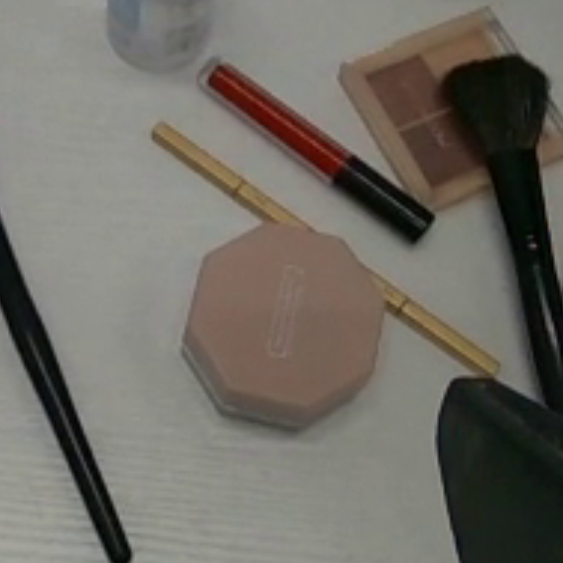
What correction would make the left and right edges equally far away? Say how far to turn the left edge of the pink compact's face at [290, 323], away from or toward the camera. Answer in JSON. {"turn": "away", "degrees": 8}
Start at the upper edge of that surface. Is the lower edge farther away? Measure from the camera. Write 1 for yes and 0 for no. 0
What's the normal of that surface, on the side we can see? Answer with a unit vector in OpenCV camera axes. (0.13, -0.33, -0.93)
